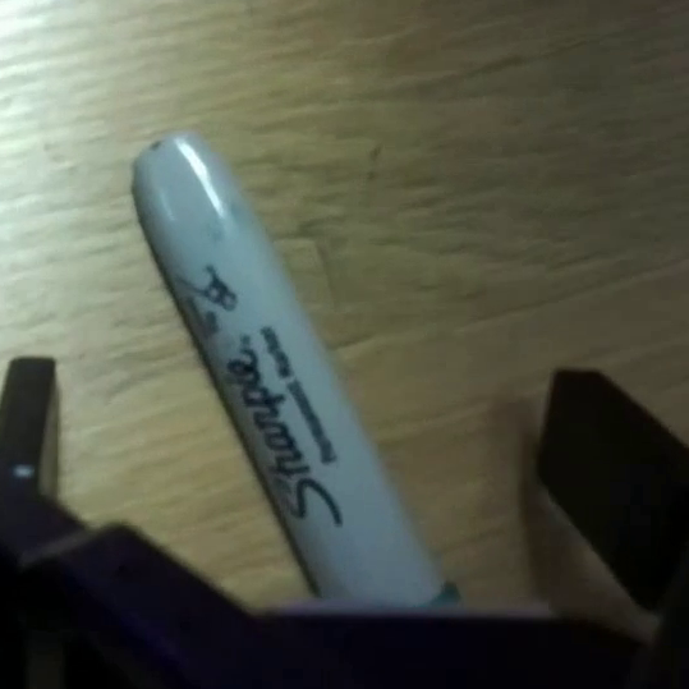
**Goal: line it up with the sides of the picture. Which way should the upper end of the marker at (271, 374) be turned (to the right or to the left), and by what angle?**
Turn it right by 26°.

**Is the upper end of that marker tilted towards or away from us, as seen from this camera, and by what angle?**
Towards by 1°.

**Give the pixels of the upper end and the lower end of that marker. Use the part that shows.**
(158, 141) and (394, 625)

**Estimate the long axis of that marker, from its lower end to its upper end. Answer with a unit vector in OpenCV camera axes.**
[-0.43, -0.90, -0.02]

